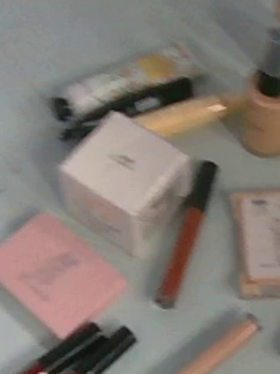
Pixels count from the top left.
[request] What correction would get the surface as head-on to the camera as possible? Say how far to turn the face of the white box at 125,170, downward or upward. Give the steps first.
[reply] Normal (right, down, forward): (-0.05, -0.57, -0.82)
Result: Turn it 36 degrees downward.
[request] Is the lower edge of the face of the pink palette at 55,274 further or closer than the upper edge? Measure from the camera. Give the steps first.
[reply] Normal (right, down, forward): (-0.06, -0.56, -0.82)
Result: Closer.
